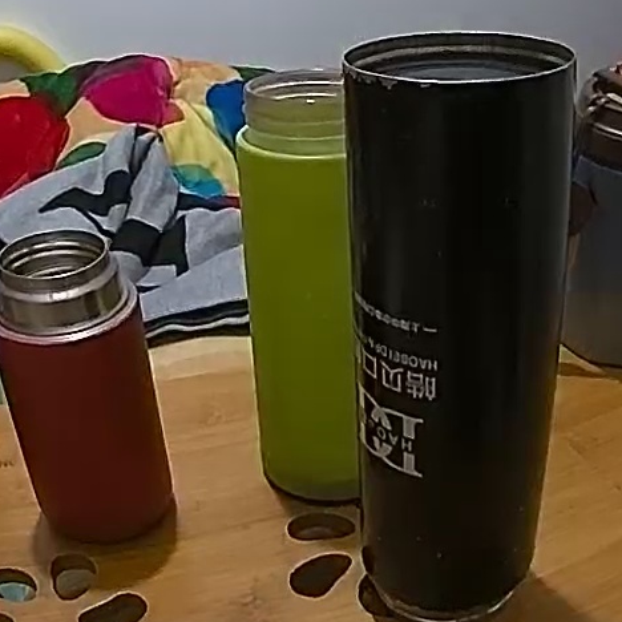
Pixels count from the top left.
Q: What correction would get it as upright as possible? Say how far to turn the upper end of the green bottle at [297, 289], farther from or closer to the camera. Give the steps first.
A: Ends: upper [288, 71]; lower [309, 504]
Axis, lower to upper (right, down, forward): (-0.03, -0.87, -0.49)
Up: (-0.05, -0.86, -0.50)
Result: Turn it closer to the camera by 1°
